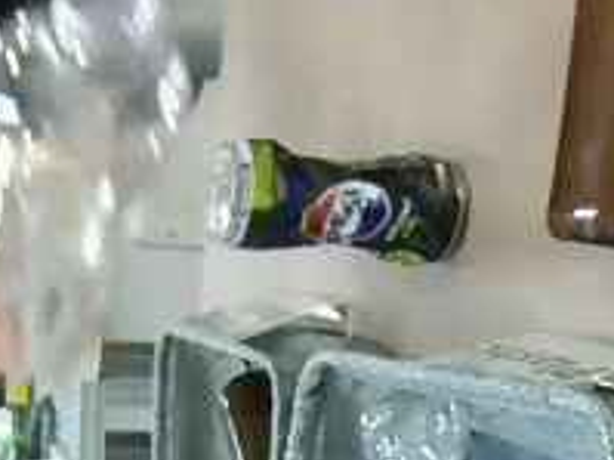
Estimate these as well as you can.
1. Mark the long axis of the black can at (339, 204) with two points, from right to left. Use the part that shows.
(468, 224) and (210, 187)
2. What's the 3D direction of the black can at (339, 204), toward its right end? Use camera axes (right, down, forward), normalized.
(0.95, 0.13, 0.30)
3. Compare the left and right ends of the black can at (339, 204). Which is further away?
right
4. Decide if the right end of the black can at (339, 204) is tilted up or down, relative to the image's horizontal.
down
